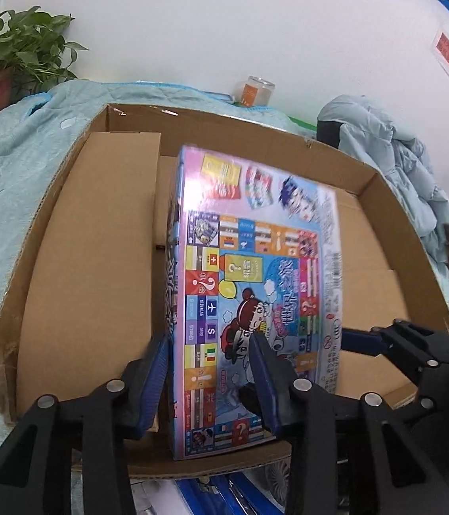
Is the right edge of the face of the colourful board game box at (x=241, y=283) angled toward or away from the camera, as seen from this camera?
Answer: away
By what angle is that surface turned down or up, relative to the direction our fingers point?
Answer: 21 degrees up
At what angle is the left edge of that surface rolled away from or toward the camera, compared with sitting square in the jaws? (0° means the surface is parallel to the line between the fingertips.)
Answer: 18 degrees toward
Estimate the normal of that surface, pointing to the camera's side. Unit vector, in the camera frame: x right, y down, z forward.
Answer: [0.38, -0.16, -0.91]
